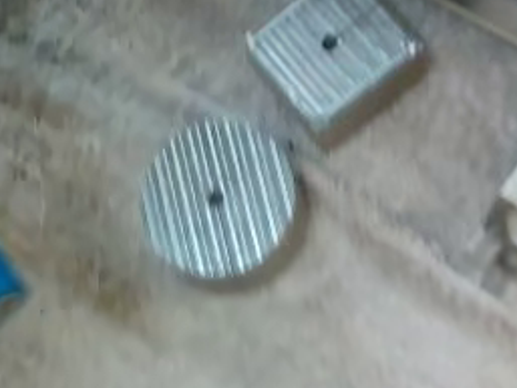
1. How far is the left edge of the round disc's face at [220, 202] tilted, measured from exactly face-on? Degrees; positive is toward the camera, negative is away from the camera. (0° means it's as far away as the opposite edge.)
-13
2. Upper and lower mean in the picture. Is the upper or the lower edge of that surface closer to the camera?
lower
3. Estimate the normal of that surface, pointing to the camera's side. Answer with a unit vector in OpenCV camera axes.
(-0.18, -0.26, -0.95)
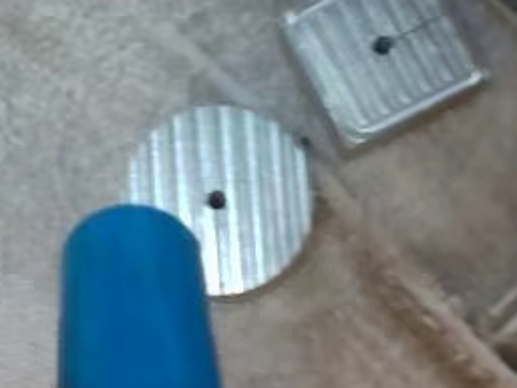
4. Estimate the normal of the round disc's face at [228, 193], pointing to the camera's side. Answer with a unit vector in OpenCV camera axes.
(-0.03, -0.15, -0.99)
